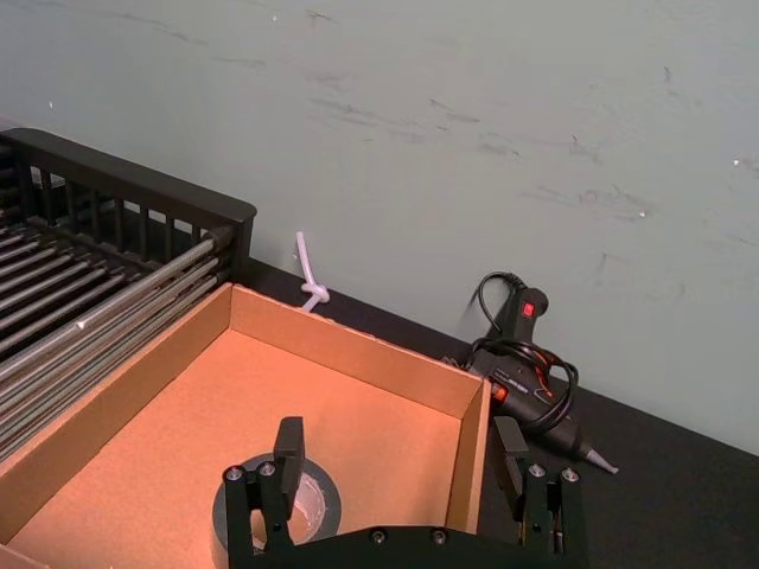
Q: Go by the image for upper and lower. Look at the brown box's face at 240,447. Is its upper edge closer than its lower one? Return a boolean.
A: false
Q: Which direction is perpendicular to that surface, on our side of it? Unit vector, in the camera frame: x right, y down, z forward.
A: (0.23, -0.84, -0.50)
